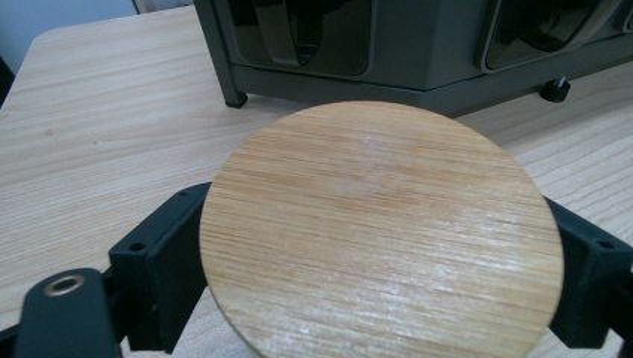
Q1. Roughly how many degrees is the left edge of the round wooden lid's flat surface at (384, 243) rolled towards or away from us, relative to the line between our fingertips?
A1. 2 deg away.

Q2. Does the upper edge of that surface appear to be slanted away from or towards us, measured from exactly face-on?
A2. Away.

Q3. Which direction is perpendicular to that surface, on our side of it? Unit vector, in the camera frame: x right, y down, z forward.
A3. [-0.04, -0.60, -0.80]

